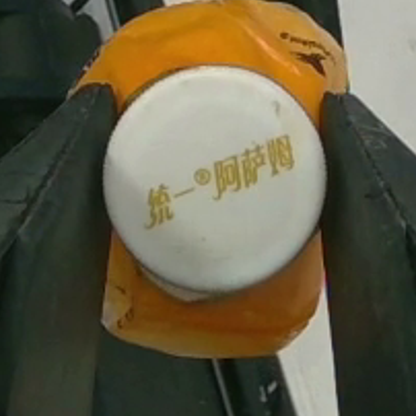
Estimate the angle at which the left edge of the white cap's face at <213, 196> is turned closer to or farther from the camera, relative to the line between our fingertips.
farther by 2°
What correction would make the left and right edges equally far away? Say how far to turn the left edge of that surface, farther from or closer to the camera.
turn it closer to the camera by 3°
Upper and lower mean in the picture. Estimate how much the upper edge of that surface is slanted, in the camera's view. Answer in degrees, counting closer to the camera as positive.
1
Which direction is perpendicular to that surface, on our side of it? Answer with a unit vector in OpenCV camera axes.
x=-0.05, y=0.03, z=-1.00
